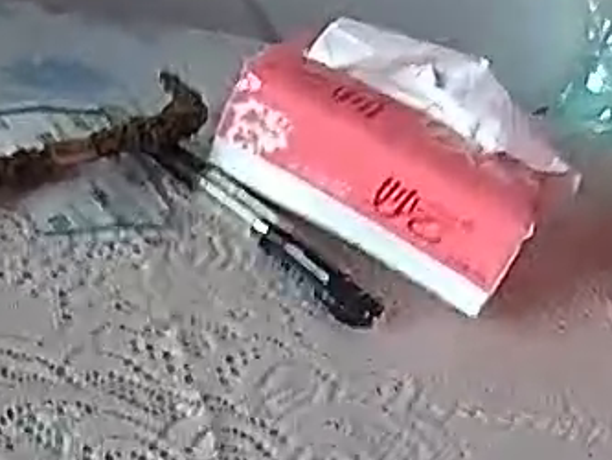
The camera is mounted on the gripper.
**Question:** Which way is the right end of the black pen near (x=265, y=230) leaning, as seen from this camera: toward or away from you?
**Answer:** Toward.

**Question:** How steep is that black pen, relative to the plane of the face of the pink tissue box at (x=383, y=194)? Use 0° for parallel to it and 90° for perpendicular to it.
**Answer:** 22°.

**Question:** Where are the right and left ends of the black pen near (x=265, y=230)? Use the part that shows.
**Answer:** (x=372, y=325) and (x=155, y=141)

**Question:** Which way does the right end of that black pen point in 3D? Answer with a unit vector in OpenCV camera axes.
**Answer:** x=0.68, y=0.60, z=-0.42

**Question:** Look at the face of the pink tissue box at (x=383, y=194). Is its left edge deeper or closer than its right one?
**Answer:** Deeper.

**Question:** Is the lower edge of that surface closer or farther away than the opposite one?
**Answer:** Farther away.

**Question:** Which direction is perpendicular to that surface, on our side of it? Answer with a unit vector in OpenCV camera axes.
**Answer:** x=-0.30, y=0.35, z=-0.89

